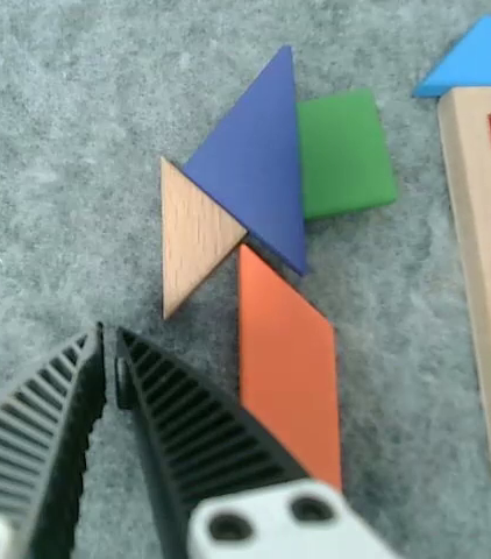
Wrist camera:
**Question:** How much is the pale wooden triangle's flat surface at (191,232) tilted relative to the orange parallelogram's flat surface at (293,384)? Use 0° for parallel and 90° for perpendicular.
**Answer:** 6°

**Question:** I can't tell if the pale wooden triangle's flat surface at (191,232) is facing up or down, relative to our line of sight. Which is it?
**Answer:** up

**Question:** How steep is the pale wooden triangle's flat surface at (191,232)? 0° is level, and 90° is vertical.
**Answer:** 3°

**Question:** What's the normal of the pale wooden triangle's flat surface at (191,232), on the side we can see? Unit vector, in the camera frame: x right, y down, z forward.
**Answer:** [0.20, -0.13, -0.97]

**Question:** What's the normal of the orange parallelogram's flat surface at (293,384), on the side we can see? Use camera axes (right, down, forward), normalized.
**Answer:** [0.25, -0.21, -0.94]

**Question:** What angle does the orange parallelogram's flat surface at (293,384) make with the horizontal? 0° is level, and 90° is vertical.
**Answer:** 3°

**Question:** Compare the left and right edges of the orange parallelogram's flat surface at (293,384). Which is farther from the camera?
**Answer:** right

